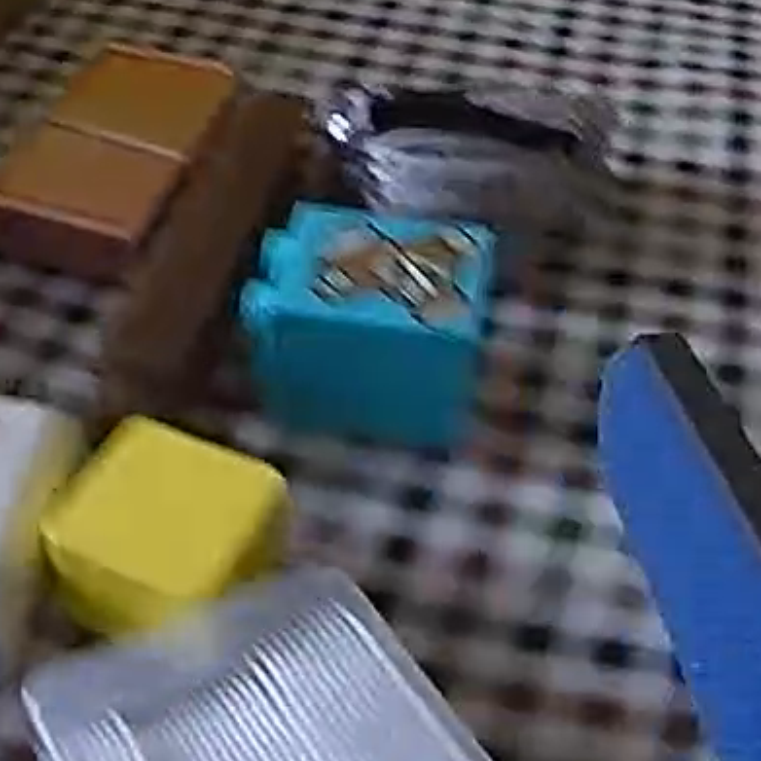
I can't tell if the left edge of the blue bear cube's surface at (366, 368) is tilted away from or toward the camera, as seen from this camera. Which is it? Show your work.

Normal (right, down, forward): (-0.16, 0.66, -0.73)
Result: away

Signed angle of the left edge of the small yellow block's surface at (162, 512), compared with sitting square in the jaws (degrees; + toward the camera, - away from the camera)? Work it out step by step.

Normal (right, down, forward): (0.00, -0.66, -0.75)
Line between the fingertips: (1.00, -0.01, 0.09)
Result: -4

